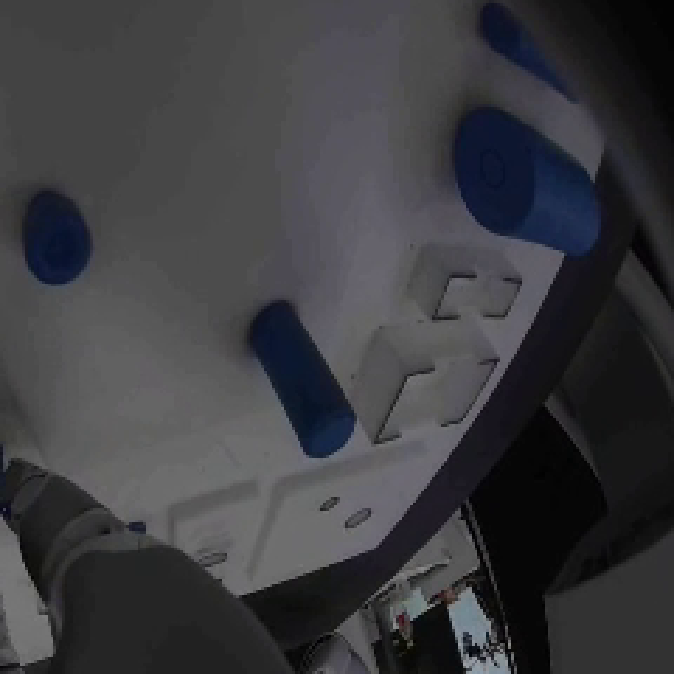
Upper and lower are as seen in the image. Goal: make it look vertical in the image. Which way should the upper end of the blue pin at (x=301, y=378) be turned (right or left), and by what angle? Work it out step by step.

Ends: upper (x=260, y=311); lower (x=338, y=449)
Result: turn it 29 deg right

